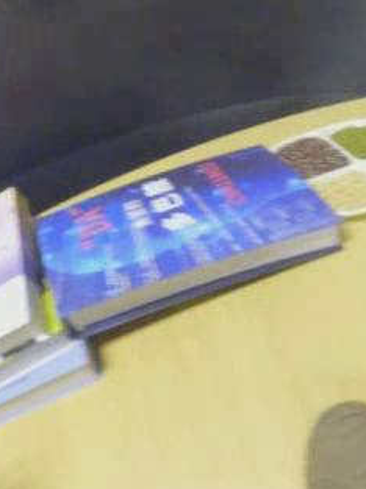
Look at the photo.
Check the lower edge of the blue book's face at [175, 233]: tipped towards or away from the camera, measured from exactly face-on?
towards the camera
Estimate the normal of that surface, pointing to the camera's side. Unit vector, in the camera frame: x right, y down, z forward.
x=-0.27, y=-0.71, z=-0.66
